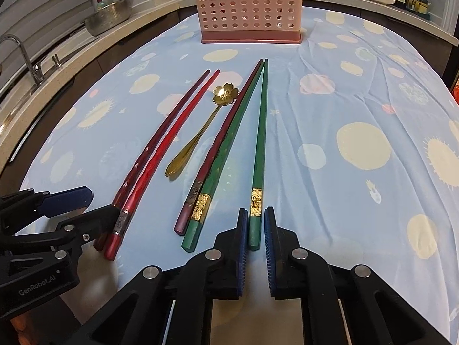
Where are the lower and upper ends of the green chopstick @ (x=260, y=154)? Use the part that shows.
(x=252, y=250) and (x=267, y=59)
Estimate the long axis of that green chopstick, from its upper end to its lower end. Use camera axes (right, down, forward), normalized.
[-0.14, 0.82, -0.55]
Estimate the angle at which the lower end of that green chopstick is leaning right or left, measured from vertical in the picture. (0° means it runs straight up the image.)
4 deg left.
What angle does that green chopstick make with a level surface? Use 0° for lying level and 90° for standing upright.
1 deg.
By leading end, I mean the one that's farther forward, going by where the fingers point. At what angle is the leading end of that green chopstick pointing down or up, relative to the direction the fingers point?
39 deg up.
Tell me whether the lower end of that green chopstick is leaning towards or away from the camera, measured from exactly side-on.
Towards the camera.
